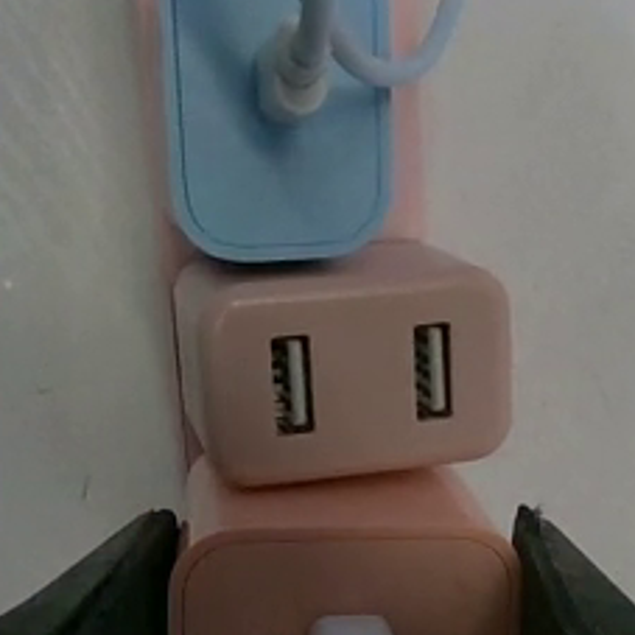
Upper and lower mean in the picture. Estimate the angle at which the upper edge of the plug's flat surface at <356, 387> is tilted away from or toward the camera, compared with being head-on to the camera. 11° toward
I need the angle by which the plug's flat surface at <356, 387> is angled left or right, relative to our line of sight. 12° right
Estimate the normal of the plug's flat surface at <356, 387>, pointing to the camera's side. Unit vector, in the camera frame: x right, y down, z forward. [0.17, 0.13, -0.98]
